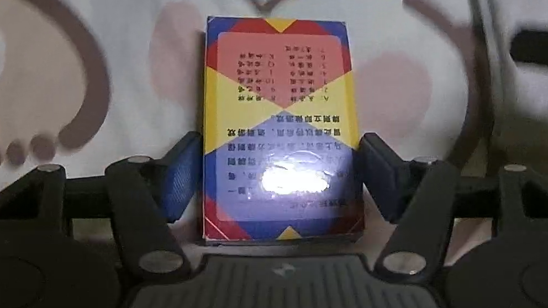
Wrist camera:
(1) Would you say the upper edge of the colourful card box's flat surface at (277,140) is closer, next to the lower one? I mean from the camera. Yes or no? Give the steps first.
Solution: Normal (right, down, forward): [0.10, -0.16, -0.98]
Result: No
